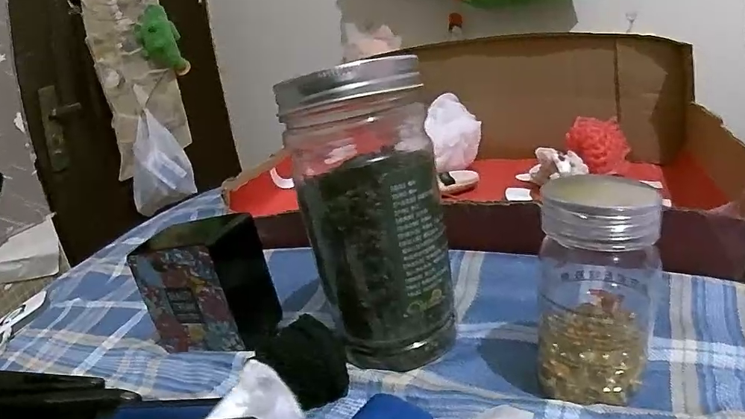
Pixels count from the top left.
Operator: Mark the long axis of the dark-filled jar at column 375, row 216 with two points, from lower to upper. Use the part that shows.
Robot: column 407, row 369 and column 346, row 63
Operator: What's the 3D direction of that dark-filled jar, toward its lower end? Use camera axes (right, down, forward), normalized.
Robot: x=0.20, y=0.95, z=0.25
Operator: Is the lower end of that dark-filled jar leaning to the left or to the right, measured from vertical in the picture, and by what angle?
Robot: 11° right
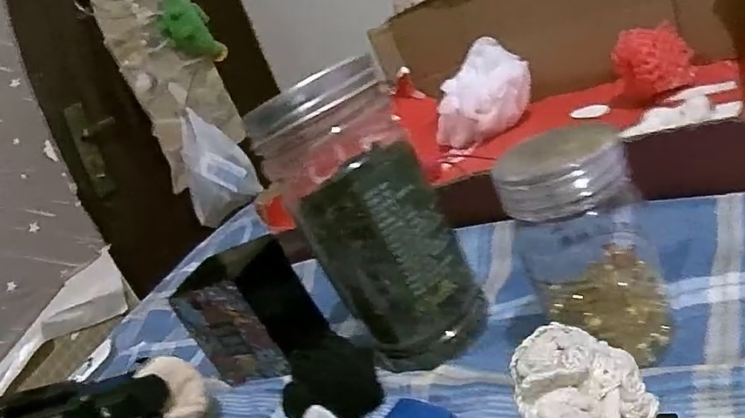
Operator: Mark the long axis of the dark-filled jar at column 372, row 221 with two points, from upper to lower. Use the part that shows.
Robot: column 305, row 79 and column 449, row 358
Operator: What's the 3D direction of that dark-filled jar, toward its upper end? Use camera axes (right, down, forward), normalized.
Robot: x=-0.46, y=-0.86, z=-0.24
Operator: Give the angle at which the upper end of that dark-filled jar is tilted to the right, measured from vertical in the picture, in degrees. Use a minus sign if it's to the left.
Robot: -27
